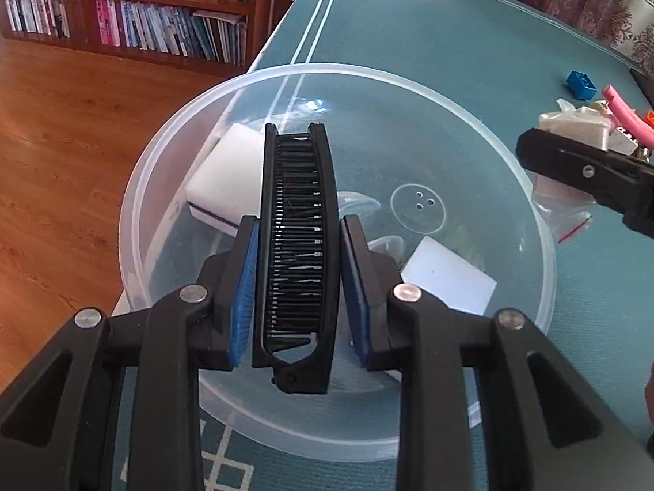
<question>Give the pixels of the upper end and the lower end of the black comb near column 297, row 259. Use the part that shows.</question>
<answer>column 301, row 123 and column 292, row 393</answer>
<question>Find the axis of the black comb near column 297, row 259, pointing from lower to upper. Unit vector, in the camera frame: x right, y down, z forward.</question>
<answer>x=-0.01, y=-0.93, z=0.37</answer>
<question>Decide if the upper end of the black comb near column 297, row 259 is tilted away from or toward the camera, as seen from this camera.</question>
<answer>Away from the camera.</answer>
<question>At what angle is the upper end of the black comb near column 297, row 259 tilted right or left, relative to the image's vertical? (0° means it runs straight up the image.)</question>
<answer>Right by 2°.</answer>
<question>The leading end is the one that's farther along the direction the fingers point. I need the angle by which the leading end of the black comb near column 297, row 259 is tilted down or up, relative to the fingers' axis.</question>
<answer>Up by 35°.</answer>
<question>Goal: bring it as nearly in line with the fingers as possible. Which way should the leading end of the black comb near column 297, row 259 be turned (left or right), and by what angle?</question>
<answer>Turn it left by 2°.</answer>
